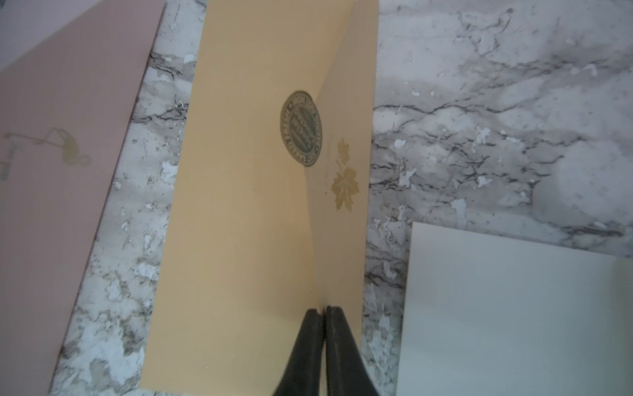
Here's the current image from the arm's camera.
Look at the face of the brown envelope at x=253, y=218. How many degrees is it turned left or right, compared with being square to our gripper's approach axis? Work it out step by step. Normal (right, down, forward): (0.03, -0.13, -0.99)
Fingers: (0.01, -0.45, 0.89)
Result: right by 3°
